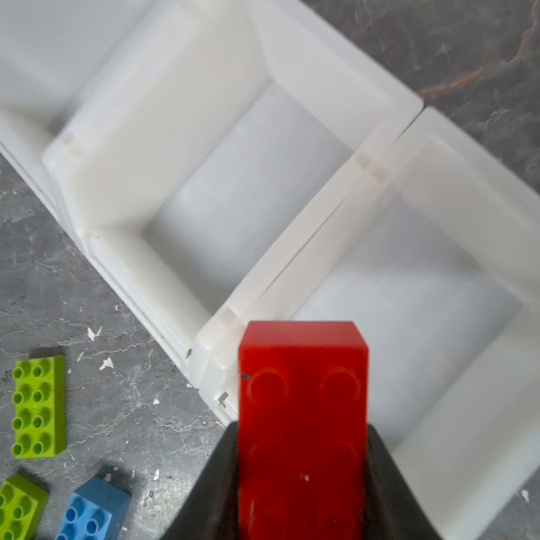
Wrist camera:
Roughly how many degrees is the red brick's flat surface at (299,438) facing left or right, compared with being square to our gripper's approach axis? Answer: Left by 1 degree
